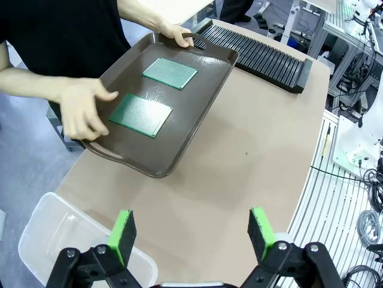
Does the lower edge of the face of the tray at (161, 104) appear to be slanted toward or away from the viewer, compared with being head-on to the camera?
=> Toward.
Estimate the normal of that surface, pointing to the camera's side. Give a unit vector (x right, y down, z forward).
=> [-0.04, -0.48, -0.87]
